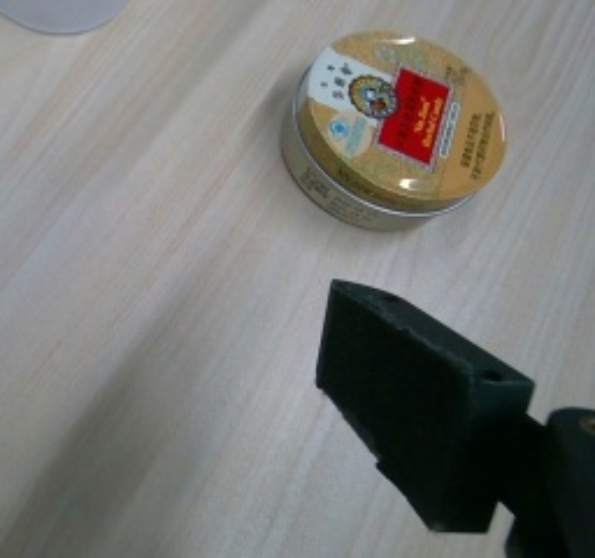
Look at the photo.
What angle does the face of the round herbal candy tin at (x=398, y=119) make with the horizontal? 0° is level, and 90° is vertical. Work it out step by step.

Normal (right, down, forward): x=0.41, y=-0.34, z=-0.85
Up: x=0.41, y=-0.34, z=-0.85
Result: 0 deg.

